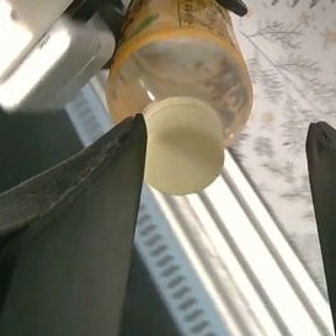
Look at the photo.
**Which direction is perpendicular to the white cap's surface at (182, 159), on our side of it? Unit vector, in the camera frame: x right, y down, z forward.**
[-0.02, 0.43, -0.90]

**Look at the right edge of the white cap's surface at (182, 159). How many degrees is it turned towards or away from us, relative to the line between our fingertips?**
away by 6°

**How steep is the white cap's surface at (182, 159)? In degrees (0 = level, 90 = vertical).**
37°

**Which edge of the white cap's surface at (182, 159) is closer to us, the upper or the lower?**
upper

